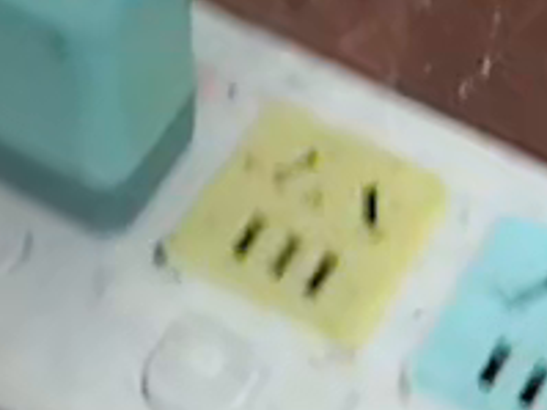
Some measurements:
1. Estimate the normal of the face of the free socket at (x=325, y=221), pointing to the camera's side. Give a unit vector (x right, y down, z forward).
(0.00, -0.59, -0.80)
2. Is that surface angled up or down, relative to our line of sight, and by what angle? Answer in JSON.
{"direction": "up", "degrees": 36}
